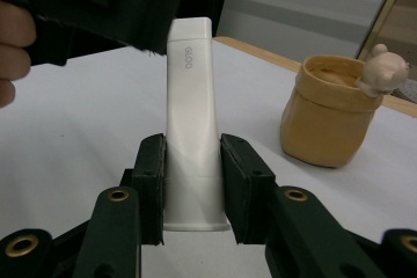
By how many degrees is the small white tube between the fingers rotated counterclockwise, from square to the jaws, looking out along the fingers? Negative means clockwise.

2

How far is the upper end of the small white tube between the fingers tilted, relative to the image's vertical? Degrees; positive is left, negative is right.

3

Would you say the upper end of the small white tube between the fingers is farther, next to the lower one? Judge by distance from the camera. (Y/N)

Y

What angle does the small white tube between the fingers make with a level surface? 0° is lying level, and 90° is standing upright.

35 degrees

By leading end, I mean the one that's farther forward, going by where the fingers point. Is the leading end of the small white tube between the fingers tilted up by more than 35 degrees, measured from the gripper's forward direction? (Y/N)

Y

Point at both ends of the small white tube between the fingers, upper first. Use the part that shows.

(186, 19) and (198, 230)

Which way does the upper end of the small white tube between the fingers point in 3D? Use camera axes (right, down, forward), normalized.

(-0.07, -0.96, 0.27)

